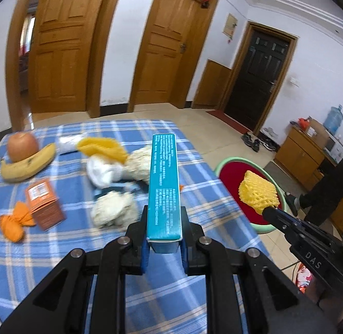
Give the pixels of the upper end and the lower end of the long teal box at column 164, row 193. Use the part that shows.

column 163, row 133 and column 166, row 253

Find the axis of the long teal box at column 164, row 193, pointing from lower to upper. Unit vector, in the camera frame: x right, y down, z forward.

x=-0.05, y=-0.76, z=0.65

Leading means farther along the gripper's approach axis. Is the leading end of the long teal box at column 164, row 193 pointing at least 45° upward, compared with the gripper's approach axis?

nope

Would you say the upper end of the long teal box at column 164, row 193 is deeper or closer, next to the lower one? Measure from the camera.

deeper

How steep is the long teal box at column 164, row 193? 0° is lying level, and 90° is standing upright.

7°

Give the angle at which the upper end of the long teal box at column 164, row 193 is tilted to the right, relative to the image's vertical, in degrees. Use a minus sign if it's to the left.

-2

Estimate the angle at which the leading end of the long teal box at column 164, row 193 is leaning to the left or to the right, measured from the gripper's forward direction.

left by 2°

